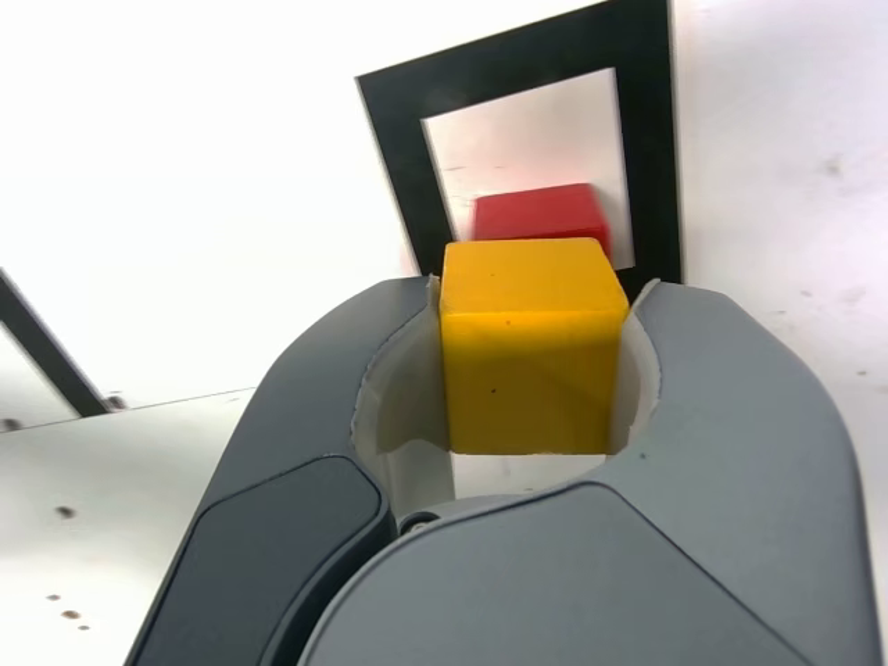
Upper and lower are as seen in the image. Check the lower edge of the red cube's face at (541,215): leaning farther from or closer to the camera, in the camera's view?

closer

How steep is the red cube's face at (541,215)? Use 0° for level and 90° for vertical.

87°

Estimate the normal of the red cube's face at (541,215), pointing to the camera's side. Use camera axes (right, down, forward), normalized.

x=-0.15, y=-0.81, z=-0.57

